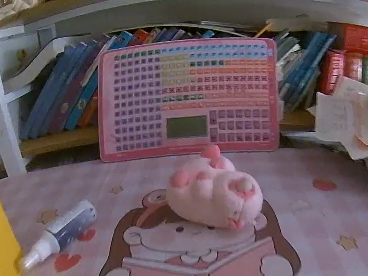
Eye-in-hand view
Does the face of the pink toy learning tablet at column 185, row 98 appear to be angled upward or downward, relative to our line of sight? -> Upward.
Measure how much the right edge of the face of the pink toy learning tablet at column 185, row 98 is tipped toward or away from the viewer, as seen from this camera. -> Toward the viewer by 5 degrees.
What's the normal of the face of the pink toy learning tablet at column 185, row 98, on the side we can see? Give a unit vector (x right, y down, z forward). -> [-0.09, -0.07, -0.99]
